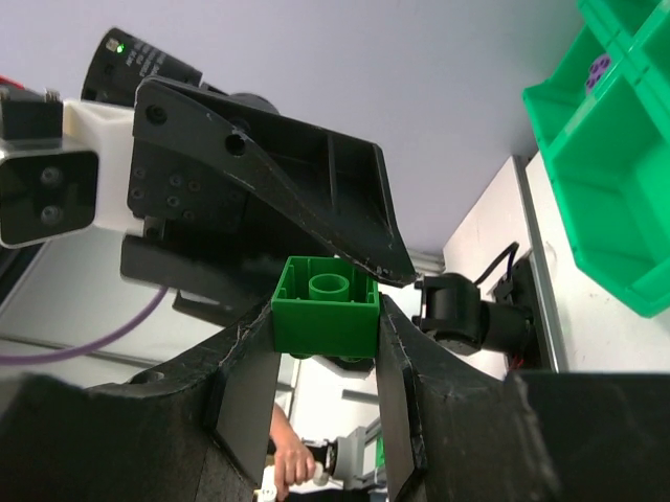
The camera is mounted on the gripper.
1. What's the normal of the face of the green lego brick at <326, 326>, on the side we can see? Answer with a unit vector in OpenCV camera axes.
(-0.07, 0.46, -0.88)
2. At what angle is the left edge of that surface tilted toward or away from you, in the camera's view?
away by 7°
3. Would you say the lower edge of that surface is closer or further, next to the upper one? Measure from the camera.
further
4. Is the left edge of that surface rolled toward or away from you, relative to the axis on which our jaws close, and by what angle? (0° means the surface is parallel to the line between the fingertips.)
away by 3°
